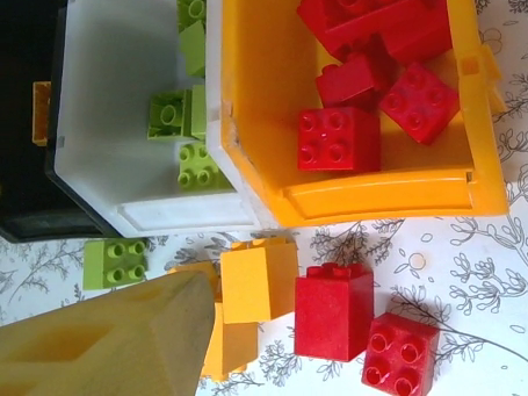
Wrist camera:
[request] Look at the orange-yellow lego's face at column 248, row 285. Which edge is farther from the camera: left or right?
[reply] left
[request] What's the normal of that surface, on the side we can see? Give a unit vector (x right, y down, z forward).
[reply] (-0.59, -0.02, -0.81)
